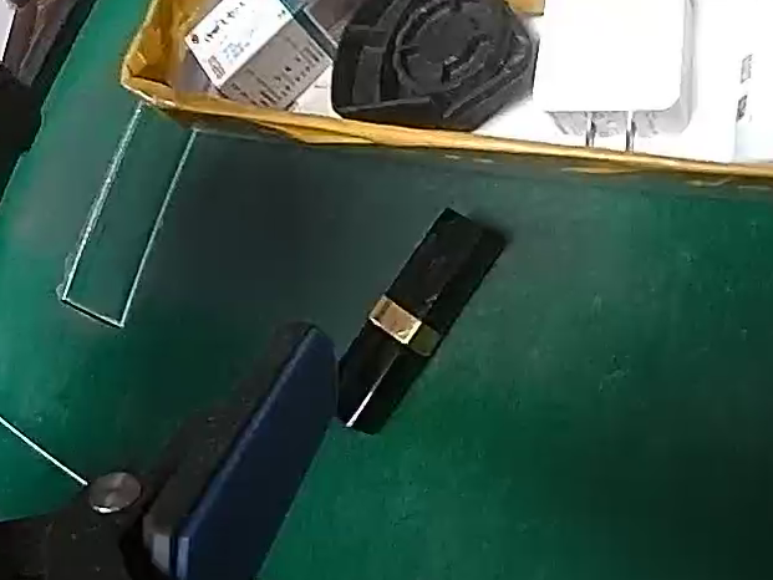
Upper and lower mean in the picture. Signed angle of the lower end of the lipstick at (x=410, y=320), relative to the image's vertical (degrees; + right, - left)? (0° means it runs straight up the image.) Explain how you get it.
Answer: Ends: lower (x=344, y=424); upper (x=477, y=215)
Result: -33
